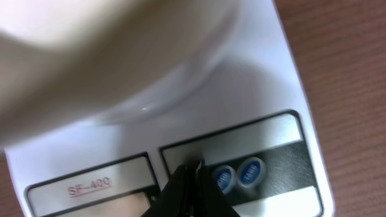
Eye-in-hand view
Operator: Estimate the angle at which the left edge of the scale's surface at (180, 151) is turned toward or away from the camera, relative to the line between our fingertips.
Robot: 3° away
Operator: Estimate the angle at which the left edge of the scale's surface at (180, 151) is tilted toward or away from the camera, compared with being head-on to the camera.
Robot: 7° away
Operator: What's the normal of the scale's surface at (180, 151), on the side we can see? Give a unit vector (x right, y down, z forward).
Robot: (-0.05, 0.07, -1.00)
